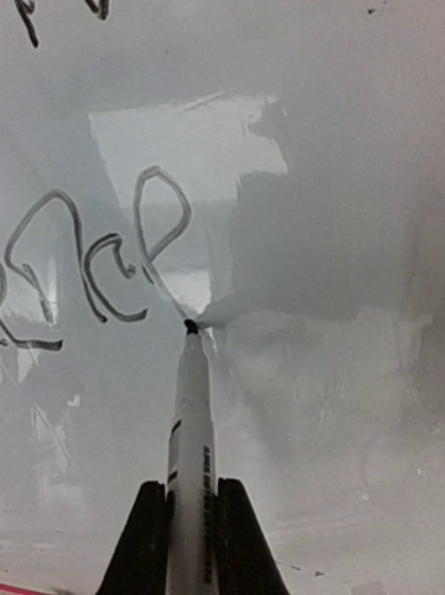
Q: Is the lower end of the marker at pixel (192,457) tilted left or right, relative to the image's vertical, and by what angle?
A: left by 1°
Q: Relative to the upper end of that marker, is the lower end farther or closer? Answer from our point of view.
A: closer
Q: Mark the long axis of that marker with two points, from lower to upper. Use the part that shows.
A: (189,594) and (195,320)
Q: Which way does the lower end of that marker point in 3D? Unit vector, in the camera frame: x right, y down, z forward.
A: x=0.04, y=0.45, z=-0.89
